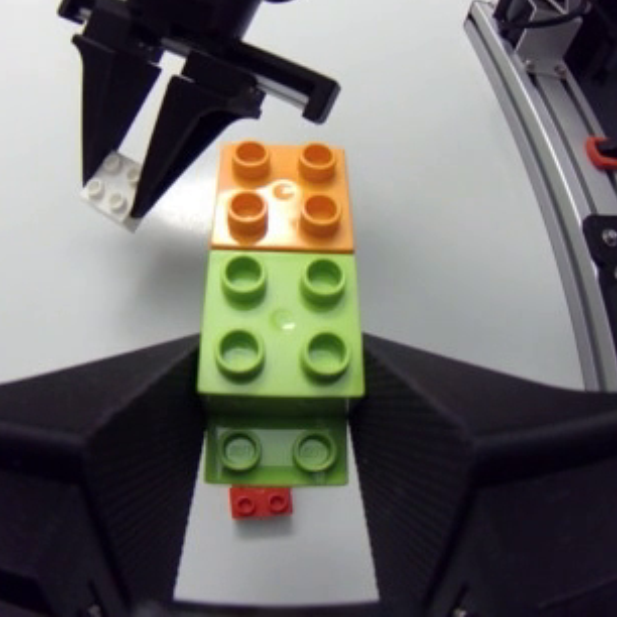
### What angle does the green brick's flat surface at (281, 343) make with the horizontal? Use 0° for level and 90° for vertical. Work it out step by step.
Normal (right, down, forward): (0.06, -0.42, -0.91)
Up: (0.11, -0.34, -0.93)
Result: 6 deg

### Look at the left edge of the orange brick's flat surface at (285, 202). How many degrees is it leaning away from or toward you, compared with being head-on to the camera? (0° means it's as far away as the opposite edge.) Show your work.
Normal (right, down, forward): (0.05, -0.35, -0.94)
Result: 0 deg

